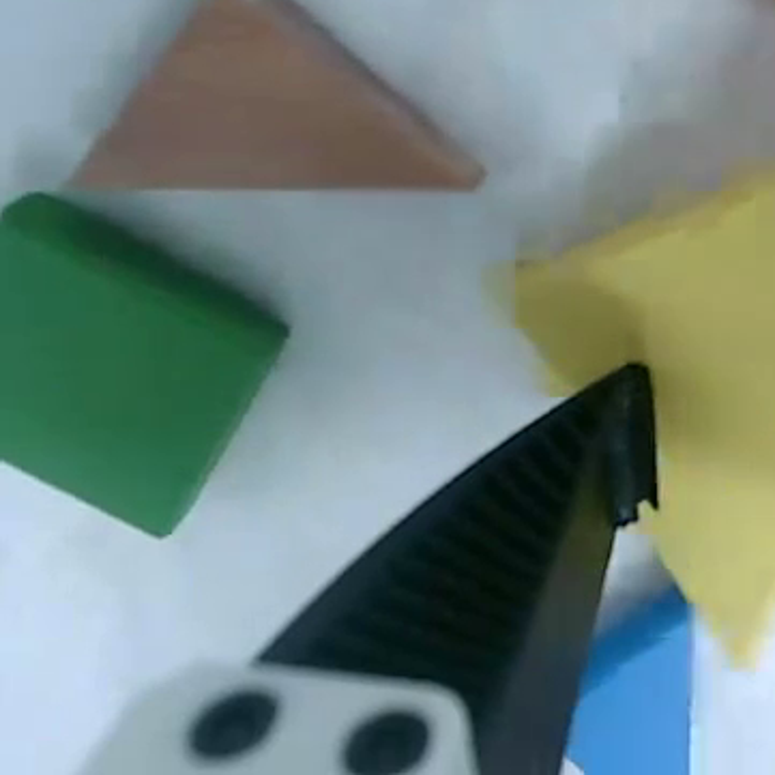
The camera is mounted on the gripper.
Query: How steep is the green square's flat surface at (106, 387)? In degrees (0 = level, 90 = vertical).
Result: 1 degree.
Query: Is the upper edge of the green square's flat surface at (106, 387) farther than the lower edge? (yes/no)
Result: No.
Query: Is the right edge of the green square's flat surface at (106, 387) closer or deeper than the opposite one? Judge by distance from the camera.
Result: Closer.
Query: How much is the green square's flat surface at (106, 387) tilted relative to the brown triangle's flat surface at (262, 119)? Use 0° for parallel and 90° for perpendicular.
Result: 2 degrees.
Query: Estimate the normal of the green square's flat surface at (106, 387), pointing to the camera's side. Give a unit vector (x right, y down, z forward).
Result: [-0.28, 0.59, -0.75]
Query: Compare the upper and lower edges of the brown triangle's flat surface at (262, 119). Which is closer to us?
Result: The upper edge.
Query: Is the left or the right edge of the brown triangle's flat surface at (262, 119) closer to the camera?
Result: The right edge.
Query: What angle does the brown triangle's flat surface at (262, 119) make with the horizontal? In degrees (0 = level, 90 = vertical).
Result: 1 degree.
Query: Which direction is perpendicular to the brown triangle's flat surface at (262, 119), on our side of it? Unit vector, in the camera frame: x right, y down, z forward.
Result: [-0.29, 0.61, -0.73]
